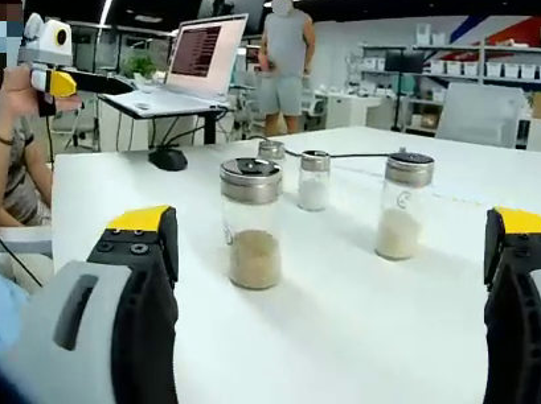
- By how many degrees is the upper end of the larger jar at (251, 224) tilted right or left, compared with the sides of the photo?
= 5° left
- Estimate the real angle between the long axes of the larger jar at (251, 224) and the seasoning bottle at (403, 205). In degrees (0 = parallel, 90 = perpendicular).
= 1°
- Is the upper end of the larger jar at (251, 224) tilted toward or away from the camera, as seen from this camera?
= toward the camera
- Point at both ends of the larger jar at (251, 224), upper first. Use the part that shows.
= (247, 158) and (258, 288)
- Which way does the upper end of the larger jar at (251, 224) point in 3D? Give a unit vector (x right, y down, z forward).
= x=-0.01, y=-0.89, z=-0.46
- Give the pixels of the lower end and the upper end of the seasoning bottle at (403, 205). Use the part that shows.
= (394, 260) and (409, 150)
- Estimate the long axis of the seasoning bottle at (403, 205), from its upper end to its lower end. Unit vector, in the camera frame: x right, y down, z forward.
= x=0.03, y=0.89, z=0.45
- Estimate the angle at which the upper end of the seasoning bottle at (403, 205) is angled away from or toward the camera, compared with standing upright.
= 3° toward the camera
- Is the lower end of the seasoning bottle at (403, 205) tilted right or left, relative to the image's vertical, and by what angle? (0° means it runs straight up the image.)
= 7° left
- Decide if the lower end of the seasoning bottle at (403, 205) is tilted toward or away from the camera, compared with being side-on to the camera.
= away from the camera
